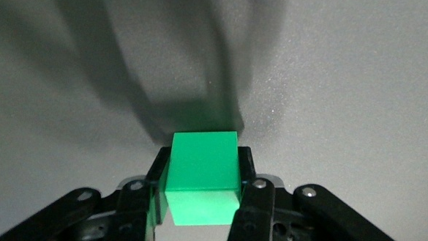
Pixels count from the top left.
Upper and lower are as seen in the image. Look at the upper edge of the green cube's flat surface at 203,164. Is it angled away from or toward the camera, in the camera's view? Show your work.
Normal (right, down, forward): x=-0.03, y=-0.65, z=-0.76
Result: Away.

